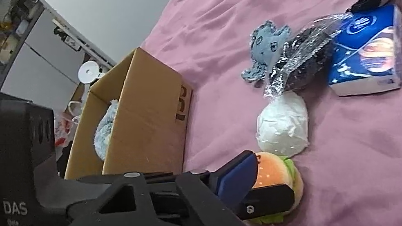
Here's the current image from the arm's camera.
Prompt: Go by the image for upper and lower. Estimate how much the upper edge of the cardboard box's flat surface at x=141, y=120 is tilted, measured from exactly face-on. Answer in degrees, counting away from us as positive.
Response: 21

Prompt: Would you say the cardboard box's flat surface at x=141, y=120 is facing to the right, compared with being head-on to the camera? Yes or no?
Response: Yes.

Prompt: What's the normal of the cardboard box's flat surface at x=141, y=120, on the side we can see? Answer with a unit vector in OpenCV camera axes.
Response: x=0.64, y=-0.34, z=-0.69

